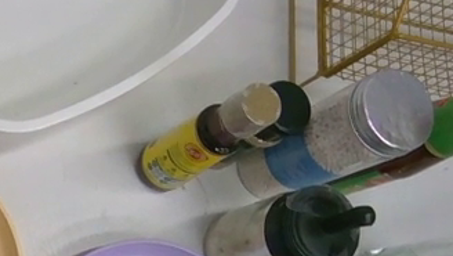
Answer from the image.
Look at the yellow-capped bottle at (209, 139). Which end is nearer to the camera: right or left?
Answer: Right
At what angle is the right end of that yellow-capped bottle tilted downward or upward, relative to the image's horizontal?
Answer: Up by 30°
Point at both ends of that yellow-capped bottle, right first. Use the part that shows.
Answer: (280, 98) and (143, 177)
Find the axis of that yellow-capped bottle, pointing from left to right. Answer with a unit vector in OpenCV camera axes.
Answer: (0.58, -0.33, -0.75)
